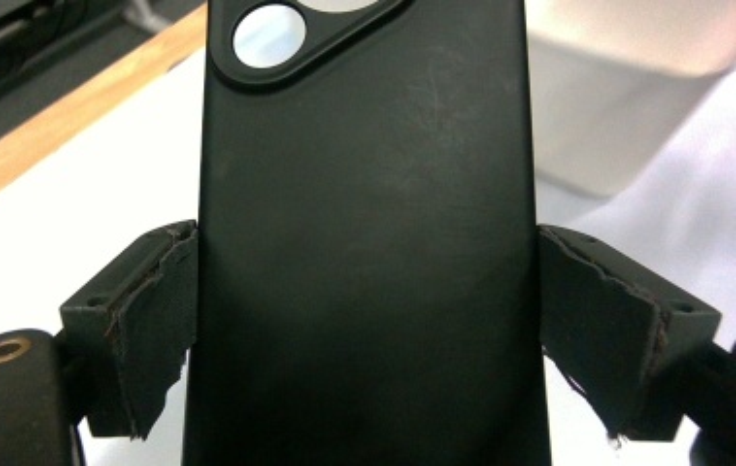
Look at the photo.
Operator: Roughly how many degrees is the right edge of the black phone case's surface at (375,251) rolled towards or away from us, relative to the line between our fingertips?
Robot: Towards by 4 degrees
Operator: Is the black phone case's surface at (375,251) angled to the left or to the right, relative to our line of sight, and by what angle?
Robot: Right by 3 degrees
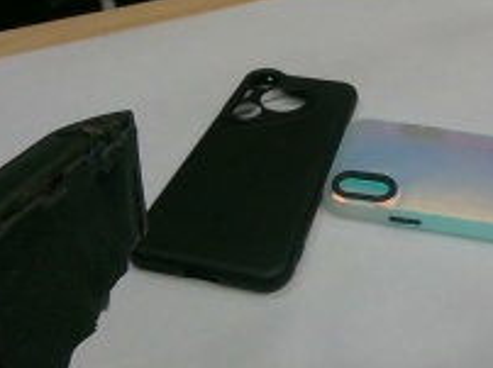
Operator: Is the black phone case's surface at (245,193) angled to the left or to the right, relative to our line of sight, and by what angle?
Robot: Left by 7 degrees
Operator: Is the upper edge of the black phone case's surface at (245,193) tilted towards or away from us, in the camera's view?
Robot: Away
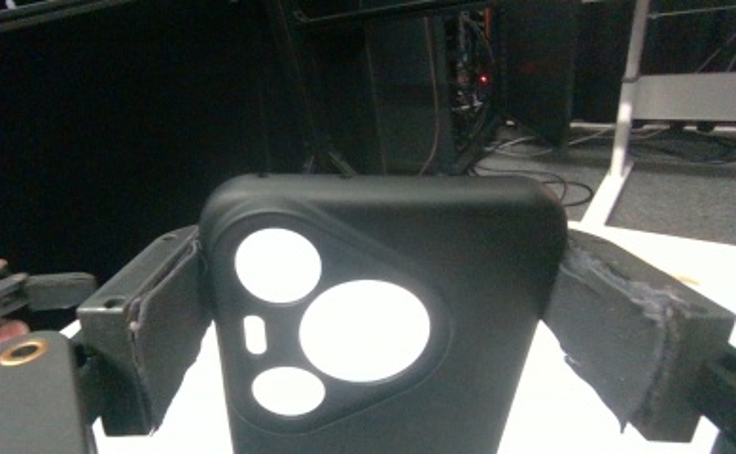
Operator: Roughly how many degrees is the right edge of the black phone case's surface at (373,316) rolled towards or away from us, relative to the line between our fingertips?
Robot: Away by 1 degree
